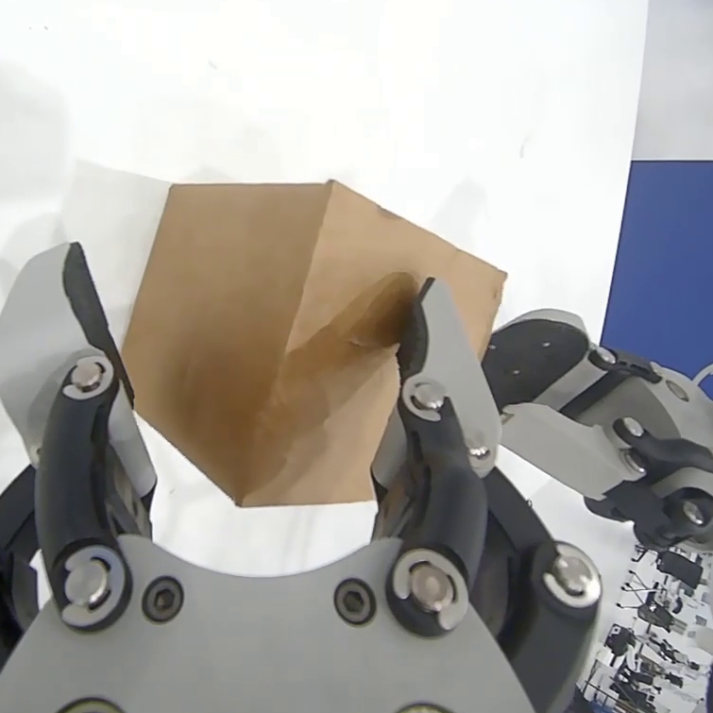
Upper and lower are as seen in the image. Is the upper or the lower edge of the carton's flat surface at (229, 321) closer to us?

The lower edge

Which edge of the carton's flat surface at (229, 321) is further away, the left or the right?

The left edge

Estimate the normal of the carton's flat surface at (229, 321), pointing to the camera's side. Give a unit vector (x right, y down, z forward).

[-0.57, -0.14, -0.81]

